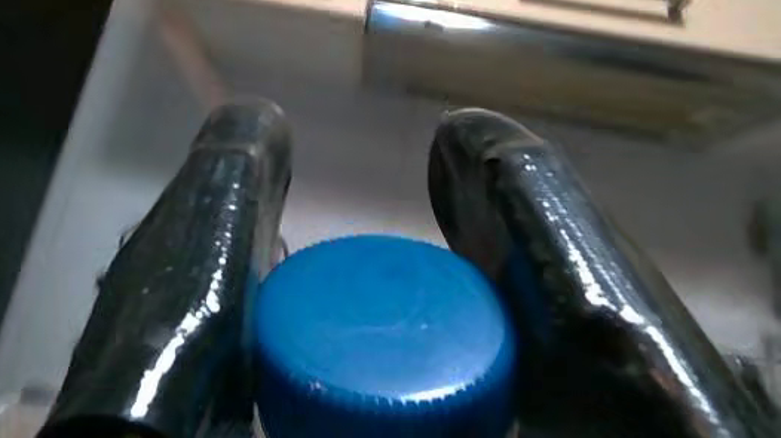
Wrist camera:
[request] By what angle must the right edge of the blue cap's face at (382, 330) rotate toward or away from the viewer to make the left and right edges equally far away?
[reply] turn it 4° toward the viewer
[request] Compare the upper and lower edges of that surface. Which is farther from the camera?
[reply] the upper edge
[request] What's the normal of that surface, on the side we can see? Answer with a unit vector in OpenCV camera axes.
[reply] [0.06, -0.74, -0.67]
